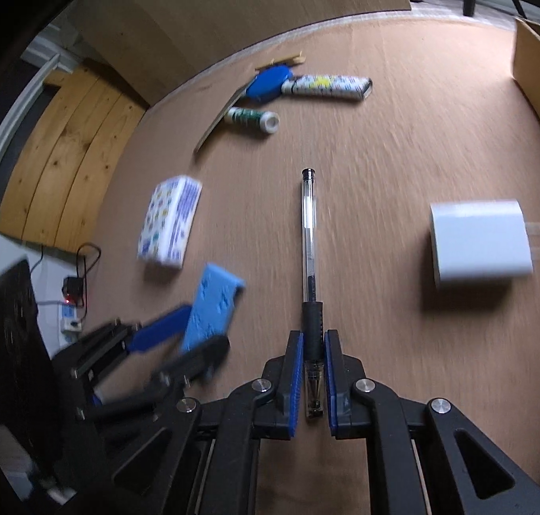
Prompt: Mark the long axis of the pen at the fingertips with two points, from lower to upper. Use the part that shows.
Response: (315, 417) and (307, 168)

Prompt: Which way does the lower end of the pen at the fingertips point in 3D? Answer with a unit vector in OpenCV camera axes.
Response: (-0.02, 0.95, -0.32)

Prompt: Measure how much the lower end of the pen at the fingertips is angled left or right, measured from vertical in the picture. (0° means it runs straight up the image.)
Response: right by 2°

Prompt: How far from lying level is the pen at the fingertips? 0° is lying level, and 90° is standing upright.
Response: 3°

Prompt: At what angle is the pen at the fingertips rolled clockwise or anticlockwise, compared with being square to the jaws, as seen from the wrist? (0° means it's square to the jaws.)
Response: anticlockwise by 2°

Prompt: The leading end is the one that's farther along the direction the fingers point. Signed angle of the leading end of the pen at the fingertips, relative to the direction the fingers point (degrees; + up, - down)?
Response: 60

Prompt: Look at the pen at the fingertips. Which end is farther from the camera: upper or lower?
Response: upper

